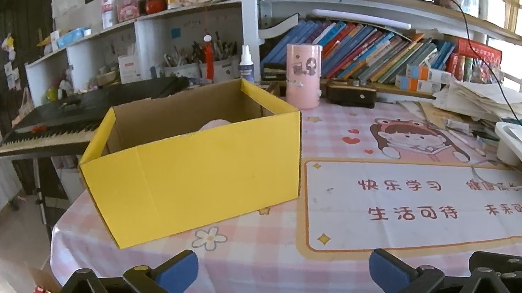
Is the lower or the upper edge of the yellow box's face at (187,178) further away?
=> lower
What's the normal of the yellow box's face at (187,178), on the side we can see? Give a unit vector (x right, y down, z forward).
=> (0.36, 0.41, -0.84)
